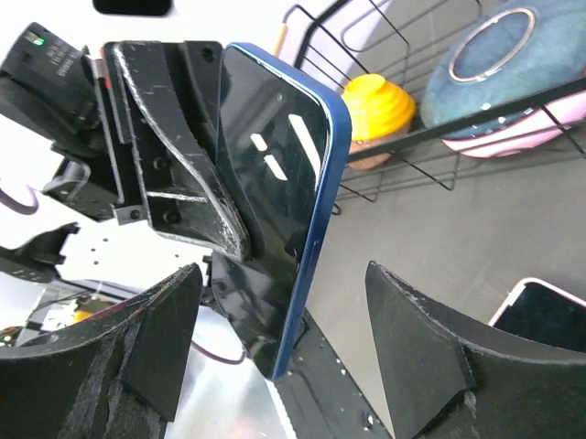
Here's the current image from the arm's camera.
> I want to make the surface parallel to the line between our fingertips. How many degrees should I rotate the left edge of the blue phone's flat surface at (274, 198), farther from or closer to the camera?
Turn it 54° closer to the camera
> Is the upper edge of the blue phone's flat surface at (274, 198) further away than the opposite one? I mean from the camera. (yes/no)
No
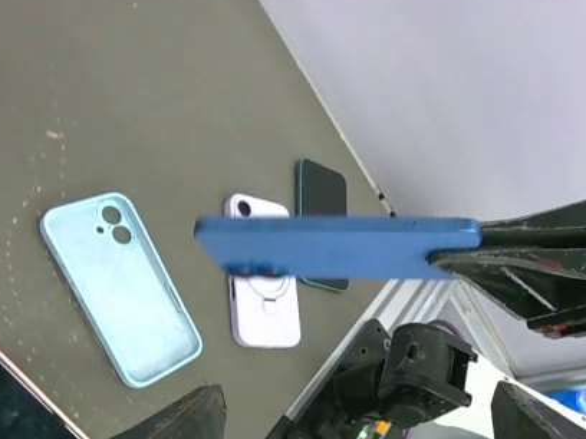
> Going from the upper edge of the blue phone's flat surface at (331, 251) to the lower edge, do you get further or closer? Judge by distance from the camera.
Further
